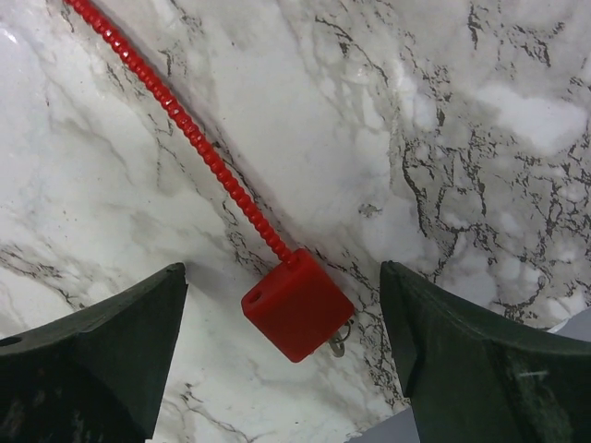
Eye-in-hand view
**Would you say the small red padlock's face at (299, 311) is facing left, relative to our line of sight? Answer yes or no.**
no

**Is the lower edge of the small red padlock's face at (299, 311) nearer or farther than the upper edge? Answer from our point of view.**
farther

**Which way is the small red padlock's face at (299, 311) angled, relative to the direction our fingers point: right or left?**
right

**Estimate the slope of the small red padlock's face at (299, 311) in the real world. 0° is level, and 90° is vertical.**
14 deg

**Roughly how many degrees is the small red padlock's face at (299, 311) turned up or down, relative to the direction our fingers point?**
up by 31 deg

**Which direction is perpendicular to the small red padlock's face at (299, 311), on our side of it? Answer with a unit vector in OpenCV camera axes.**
[0.16, 0.31, -0.94]

